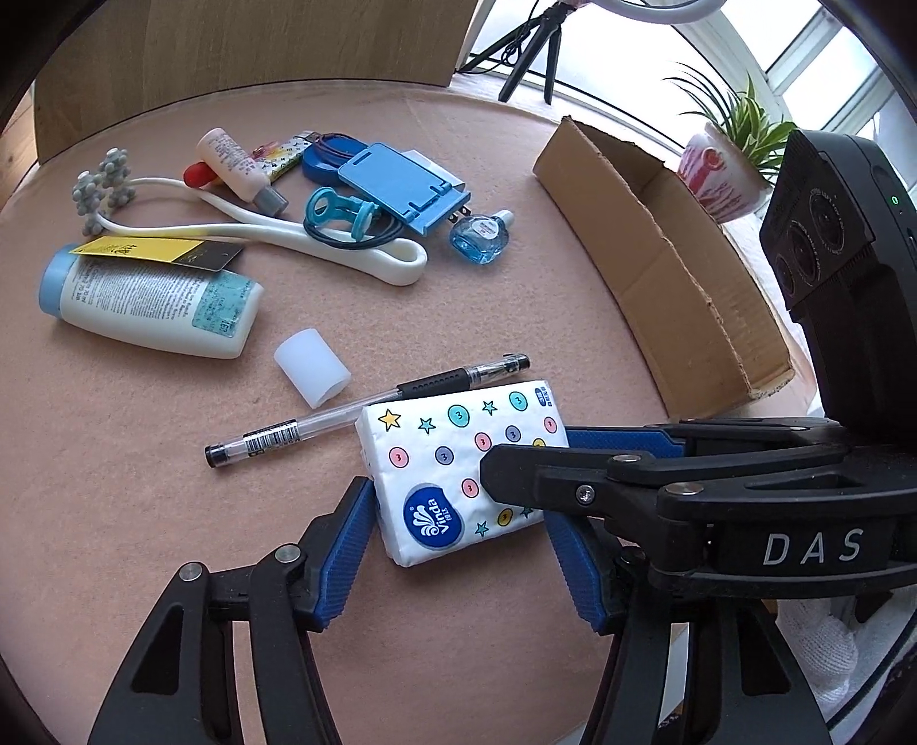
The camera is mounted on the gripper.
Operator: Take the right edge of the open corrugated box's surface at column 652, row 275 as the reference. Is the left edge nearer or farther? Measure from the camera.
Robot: Farther
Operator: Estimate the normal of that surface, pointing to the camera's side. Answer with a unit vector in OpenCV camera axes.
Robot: (-0.91, 0.18, -0.36)
